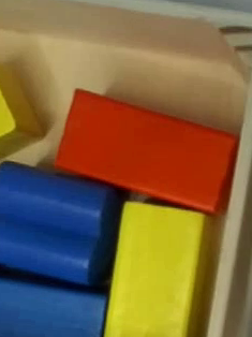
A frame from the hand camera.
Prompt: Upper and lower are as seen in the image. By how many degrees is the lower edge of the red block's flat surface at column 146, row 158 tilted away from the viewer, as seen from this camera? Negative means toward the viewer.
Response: -7

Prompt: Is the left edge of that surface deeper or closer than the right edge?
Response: deeper

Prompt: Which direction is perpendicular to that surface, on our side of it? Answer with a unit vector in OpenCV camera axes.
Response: x=-0.17, y=-0.11, z=-0.98

